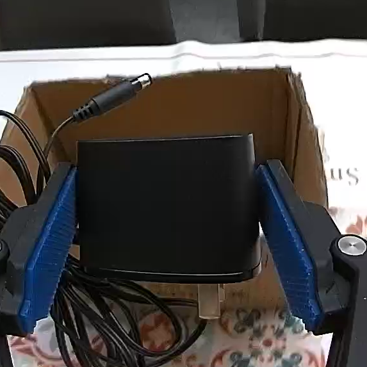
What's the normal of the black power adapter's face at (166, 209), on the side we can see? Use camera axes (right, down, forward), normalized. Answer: x=-0.14, y=0.00, z=-0.99
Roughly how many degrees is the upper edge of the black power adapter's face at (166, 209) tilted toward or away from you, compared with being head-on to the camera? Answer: 4 degrees toward.
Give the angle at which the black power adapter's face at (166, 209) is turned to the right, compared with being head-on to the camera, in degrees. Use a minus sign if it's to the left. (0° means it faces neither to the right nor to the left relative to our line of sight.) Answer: -10
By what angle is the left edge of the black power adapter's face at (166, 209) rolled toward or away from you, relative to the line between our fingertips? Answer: 11 degrees away.
